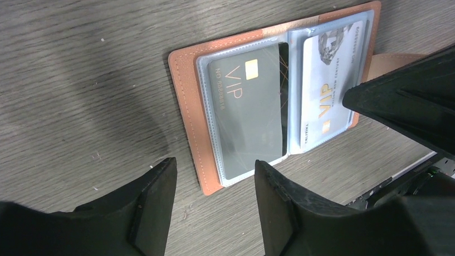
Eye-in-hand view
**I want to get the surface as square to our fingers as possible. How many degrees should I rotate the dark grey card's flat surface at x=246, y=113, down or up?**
turn it 23° down

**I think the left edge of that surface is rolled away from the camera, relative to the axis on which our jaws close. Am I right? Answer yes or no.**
no

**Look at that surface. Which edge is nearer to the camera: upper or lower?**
upper

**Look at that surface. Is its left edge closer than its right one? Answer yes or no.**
yes

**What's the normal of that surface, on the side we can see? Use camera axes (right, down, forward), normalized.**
[0.43, 0.40, -0.81]

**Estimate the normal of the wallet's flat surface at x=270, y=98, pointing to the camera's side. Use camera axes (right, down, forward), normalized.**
[0.42, 0.40, -0.81]

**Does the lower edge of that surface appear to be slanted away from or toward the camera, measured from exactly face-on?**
away

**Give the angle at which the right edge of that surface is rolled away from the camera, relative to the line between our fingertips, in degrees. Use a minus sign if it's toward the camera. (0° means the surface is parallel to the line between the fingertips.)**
23

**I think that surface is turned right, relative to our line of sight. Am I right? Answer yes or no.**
yes

